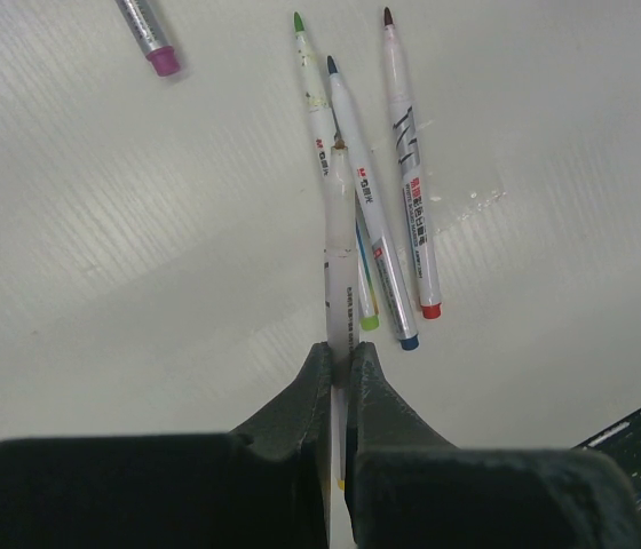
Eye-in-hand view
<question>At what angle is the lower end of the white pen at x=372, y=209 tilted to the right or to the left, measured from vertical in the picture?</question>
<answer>to the right by 15°</answer>
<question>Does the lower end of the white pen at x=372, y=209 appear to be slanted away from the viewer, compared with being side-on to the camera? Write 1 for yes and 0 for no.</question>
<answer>1</answer>
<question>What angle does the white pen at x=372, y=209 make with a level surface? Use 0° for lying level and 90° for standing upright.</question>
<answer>0°</answer>
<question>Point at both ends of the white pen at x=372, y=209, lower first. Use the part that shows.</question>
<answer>x=411, y=350 and x=330, y=56</answer>
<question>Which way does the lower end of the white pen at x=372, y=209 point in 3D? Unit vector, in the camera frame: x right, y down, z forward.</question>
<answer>[0.30, 0.90, 0.31]</answer>
